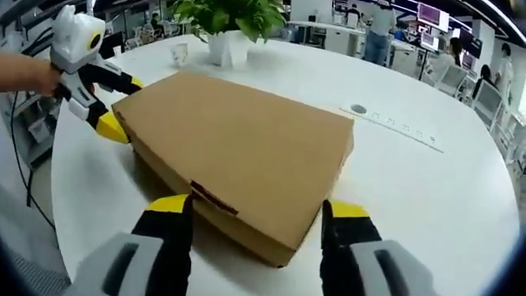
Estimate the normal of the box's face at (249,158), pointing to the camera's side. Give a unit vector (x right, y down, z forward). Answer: [0.00, -0.72, -0.70]
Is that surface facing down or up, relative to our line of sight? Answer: Up
